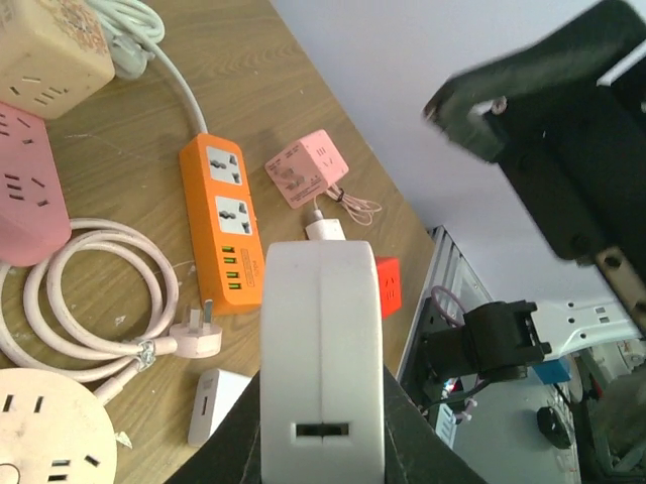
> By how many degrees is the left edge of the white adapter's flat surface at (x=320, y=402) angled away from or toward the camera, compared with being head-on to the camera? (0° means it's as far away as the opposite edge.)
0°
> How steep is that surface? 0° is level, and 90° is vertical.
50°
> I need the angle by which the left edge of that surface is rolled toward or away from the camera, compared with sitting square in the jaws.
0°
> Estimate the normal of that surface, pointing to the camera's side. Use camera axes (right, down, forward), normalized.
(0.00, -0.17, -0.99)
